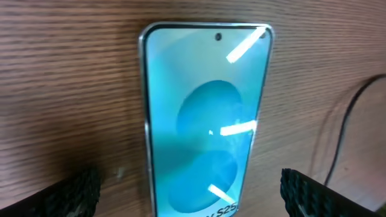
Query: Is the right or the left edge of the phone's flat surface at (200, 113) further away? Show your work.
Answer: Normal (right, down, forward): [0.44, 0.39, -0.81]
Result: right
